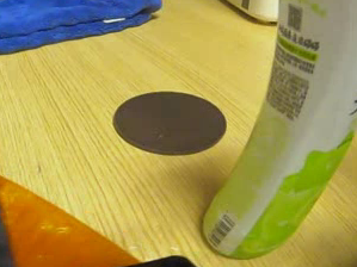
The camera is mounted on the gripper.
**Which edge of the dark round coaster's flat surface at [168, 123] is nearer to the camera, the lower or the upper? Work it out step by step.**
Normal (right, down, forward): (0.13, -0.78, -0.61)
Result: the lower edge

